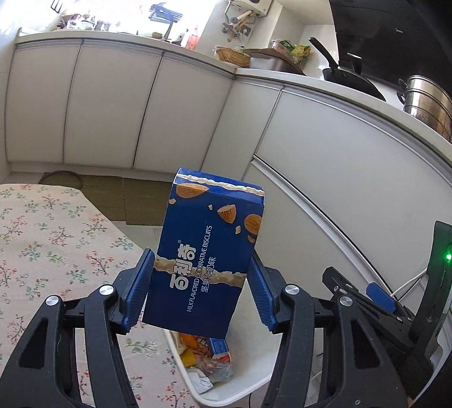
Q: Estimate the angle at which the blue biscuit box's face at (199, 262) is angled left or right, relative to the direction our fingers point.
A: 1° left
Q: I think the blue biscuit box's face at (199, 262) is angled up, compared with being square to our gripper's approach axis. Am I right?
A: Yes
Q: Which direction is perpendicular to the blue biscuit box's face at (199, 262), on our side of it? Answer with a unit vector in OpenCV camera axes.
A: [0.13, -0.04, -0.99]
